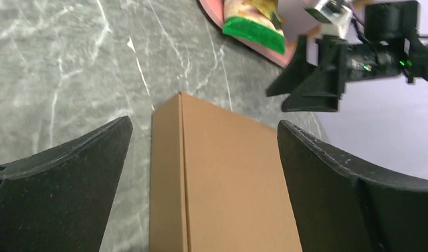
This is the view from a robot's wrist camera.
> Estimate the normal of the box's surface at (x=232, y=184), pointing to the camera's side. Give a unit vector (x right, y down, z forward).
[0.68, -0.39, -0.62]
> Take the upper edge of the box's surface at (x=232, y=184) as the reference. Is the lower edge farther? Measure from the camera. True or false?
false
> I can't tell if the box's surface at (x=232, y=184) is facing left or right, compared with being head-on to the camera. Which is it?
right
